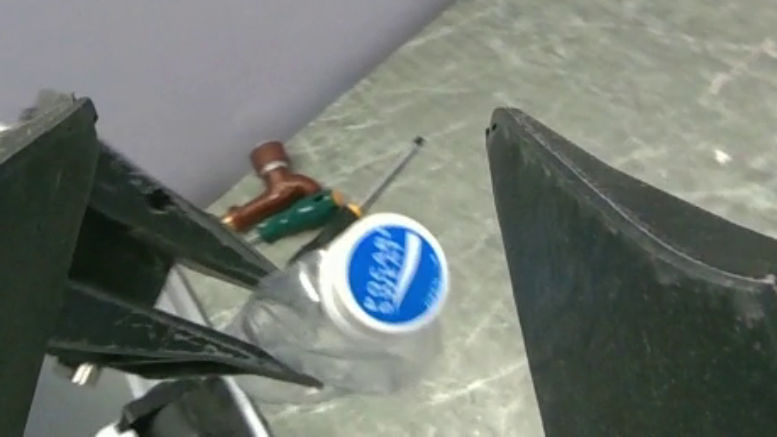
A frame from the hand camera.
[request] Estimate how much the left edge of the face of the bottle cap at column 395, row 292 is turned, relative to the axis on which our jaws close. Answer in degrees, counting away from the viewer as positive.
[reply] -11
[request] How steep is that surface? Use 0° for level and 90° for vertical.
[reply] 44°
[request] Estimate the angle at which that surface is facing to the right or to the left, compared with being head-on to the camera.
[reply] To the right by 17°
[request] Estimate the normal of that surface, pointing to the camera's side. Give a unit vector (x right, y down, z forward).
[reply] x=0.28, y=0.01, z=-0.96
